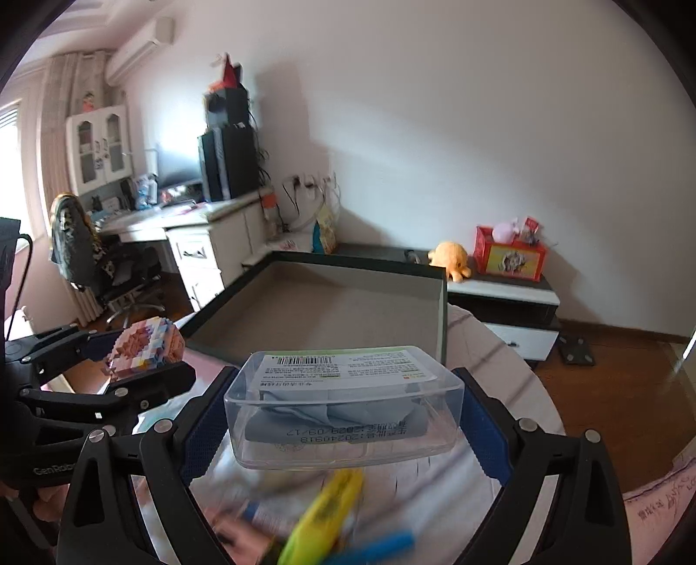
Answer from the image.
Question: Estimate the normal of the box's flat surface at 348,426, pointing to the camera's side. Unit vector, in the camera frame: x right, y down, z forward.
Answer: (0.10, -0.20, -0.97)

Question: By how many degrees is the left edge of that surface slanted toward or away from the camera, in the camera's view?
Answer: toward by 6 degrees

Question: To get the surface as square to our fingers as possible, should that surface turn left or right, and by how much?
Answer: turn it left by 5 degrees

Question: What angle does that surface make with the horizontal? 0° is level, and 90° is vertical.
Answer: 48 degrees

